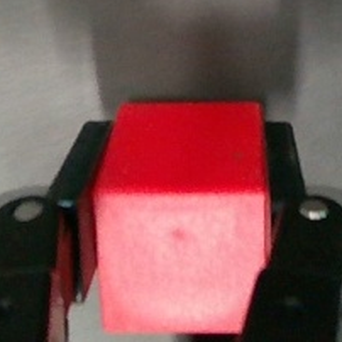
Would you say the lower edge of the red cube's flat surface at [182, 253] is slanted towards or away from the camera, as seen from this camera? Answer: away from the camera
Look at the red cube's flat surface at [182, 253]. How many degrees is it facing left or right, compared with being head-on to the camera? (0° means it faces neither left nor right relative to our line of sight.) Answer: 2 degrees left
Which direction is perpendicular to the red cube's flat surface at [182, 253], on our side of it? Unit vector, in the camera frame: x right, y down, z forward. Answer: [-0.05, 0.46, -0.89]
